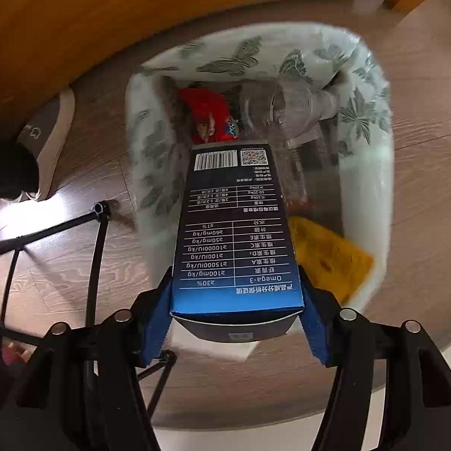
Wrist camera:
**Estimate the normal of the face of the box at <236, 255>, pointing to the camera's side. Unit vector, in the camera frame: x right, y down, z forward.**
x=-0.09, y=-0.60, z=-0.80

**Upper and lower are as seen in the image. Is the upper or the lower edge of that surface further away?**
upper

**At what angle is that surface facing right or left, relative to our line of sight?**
left by 4 degrees

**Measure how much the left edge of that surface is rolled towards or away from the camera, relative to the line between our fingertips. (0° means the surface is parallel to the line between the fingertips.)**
away by 3 degrees

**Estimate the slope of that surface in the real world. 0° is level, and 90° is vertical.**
50 degrees

